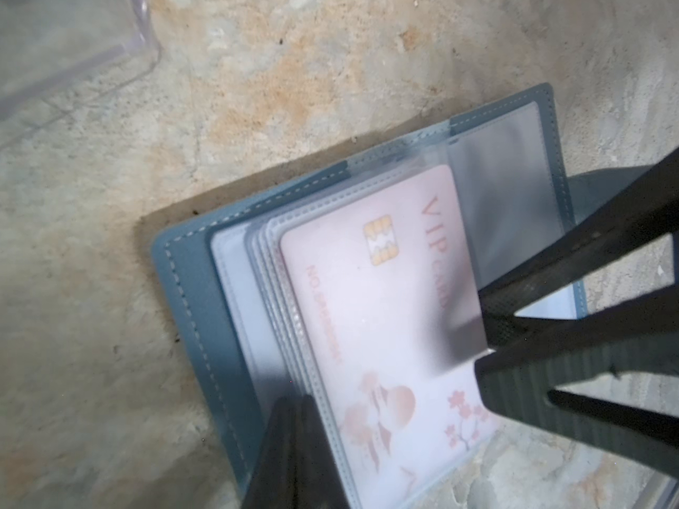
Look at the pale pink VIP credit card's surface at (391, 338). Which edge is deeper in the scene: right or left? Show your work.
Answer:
Normal (right, down, forward): x=0.46, y=0.17, z=-0.87
Result: Right.
